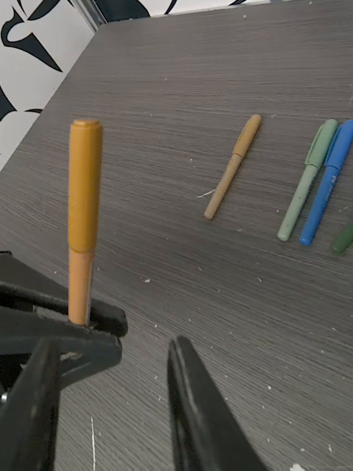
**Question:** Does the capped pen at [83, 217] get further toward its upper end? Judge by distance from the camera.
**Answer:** nope

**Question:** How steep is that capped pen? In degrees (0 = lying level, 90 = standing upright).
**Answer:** 52°

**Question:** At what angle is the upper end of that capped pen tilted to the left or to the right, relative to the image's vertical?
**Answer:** 3° right

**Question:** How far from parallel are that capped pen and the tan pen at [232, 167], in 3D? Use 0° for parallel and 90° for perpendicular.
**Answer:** 54°

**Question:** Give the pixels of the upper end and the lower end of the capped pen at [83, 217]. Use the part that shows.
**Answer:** [87, 119] and [77, 324]

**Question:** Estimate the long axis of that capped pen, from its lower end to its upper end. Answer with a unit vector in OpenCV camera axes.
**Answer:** [0.17, -0.74, -0.65]

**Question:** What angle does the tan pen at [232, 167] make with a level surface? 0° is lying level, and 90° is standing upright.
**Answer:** 2°

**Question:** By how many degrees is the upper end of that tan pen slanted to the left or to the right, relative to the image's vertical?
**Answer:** 26° right

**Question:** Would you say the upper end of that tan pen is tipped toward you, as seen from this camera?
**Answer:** nope

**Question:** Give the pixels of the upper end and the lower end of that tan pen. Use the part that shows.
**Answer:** [257, 114] and [207, 220]

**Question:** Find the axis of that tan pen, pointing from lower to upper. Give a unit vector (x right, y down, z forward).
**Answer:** [0.48, -0.86, 0.19]

